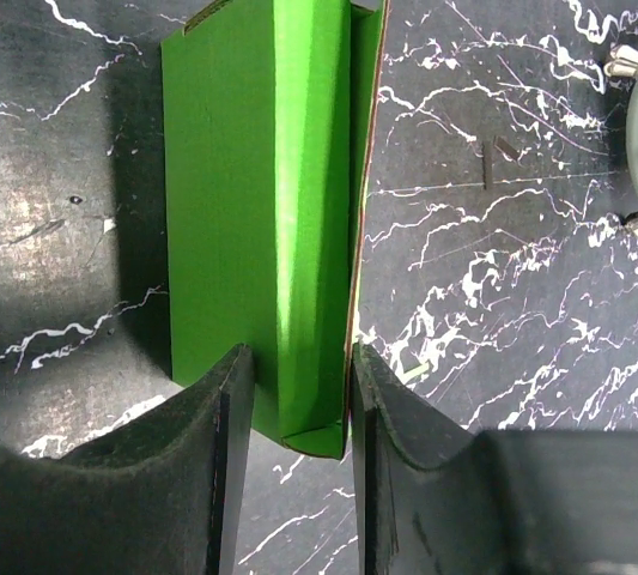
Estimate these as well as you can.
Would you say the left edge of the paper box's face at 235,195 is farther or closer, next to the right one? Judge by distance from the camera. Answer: Farther
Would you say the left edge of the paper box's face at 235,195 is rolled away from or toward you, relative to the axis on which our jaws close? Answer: Away
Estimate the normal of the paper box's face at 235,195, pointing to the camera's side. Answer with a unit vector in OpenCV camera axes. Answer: [-0.79, 0.08, -0.61]
